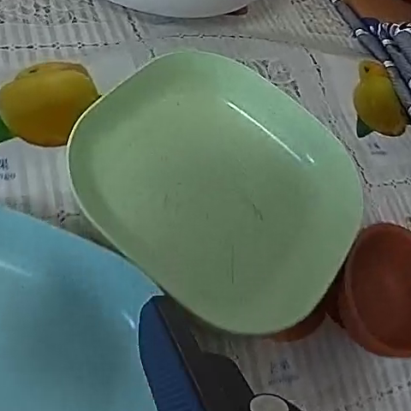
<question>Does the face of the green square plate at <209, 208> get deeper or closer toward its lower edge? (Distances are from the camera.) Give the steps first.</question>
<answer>Normal (right, down, forward): (0.33, -0.48, -0.81)
Result: closer</answer>
